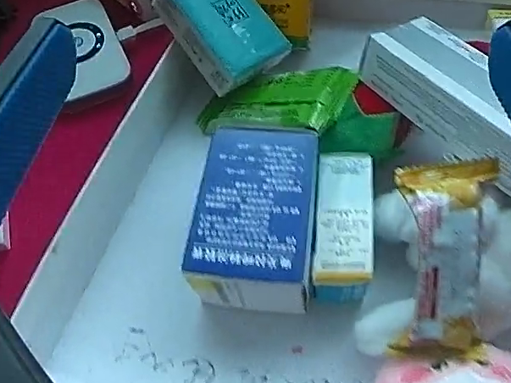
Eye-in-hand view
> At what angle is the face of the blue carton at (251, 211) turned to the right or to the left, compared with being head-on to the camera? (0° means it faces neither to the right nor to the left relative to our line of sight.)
7 degrees to the left
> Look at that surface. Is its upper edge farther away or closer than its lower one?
Farther away
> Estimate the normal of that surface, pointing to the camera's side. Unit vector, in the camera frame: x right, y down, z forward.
x=-0.10, y=-0.46, z=-0.88
